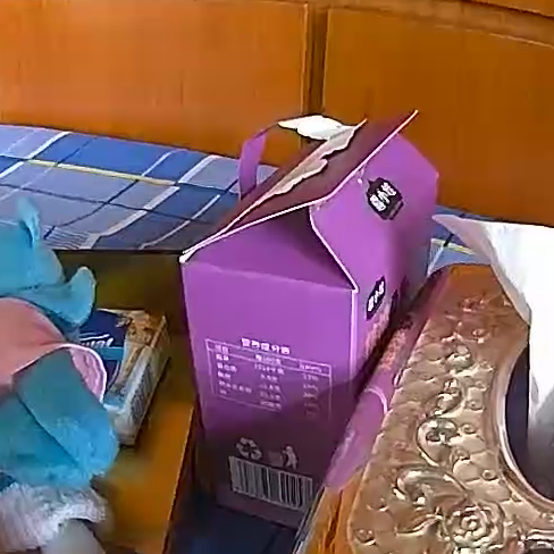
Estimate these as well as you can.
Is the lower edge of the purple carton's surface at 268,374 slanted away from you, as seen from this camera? yep
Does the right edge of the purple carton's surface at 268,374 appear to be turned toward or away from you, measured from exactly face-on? toward
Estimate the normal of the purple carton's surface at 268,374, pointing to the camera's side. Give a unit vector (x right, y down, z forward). [-0.36, 0.47, -0.81]
